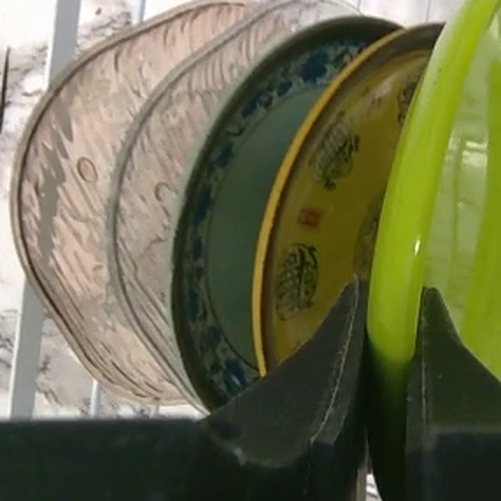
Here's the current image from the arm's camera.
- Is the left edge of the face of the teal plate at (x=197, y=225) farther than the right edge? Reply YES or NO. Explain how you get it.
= Normal (right, down, forward): x=0.49, y=0.16, z=-0.86
Result: NO
